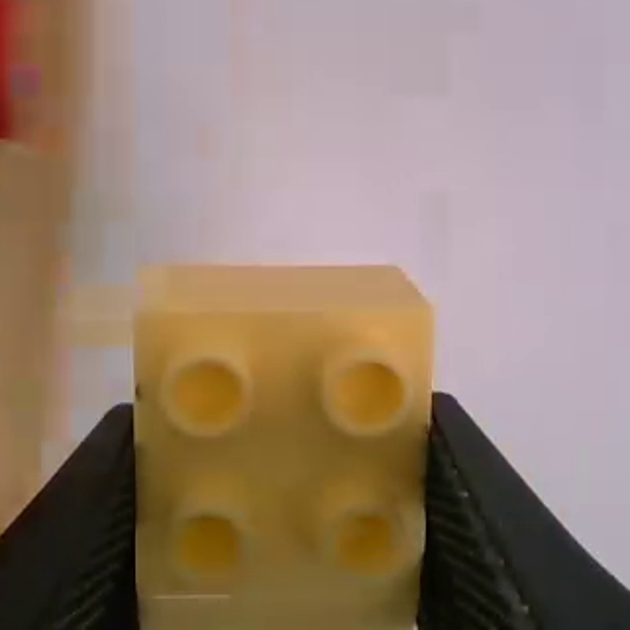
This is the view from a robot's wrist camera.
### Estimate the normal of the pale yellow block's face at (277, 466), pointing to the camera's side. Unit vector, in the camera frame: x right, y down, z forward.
x=0.06, y=0.22, z=-0.97

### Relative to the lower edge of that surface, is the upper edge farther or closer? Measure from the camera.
closer

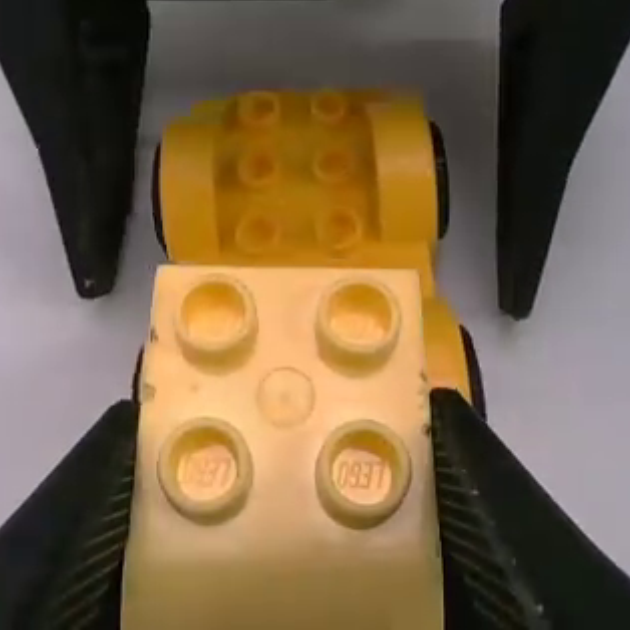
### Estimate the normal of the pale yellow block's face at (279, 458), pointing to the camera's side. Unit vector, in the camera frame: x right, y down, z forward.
x=0.02, y=-0.35, z=-0.94

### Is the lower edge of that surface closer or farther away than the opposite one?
closer

